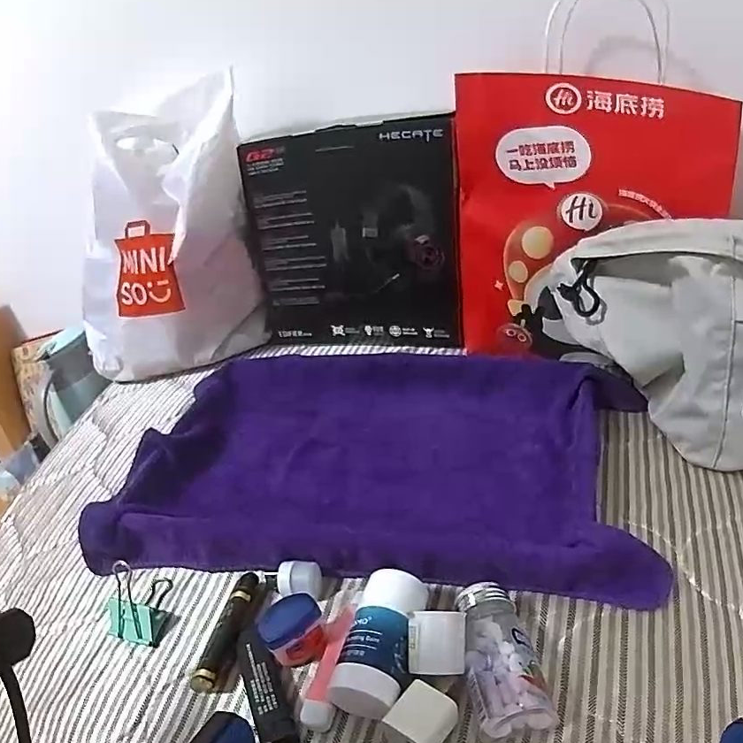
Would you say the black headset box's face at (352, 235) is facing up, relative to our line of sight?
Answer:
No
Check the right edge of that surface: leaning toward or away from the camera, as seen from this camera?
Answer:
Toward the camera
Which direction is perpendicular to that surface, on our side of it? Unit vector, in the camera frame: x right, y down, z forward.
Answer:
(-0.32, 0.50, -0.80)
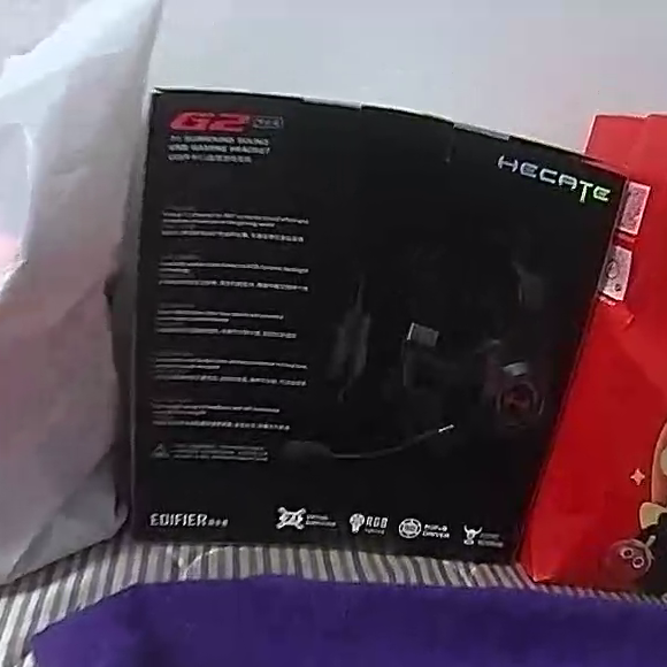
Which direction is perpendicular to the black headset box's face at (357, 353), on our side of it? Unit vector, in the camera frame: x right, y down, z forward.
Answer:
(0.12, 0.23, -0.97)
